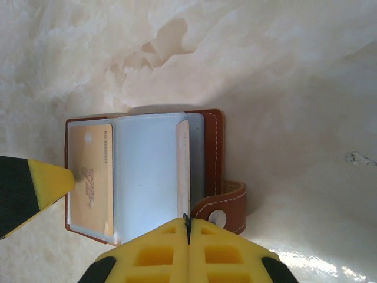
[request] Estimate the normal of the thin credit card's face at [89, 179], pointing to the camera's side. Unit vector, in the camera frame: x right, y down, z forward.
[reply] x=-0.58, y=-0.02, z=-0.82
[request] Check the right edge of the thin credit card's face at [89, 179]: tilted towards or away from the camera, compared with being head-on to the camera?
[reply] towards
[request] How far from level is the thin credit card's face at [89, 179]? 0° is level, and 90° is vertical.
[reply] 3 degrees
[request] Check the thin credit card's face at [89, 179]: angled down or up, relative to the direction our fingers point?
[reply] up
